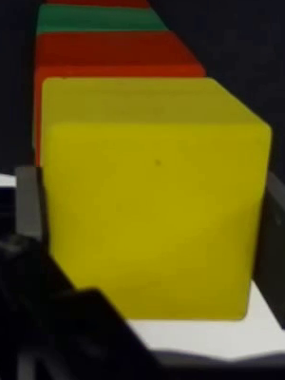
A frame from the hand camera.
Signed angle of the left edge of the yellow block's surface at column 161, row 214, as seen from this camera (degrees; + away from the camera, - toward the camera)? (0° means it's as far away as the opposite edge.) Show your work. Normal (right, down, forward): (0.11, 0.35, -0.93)
Result: -8
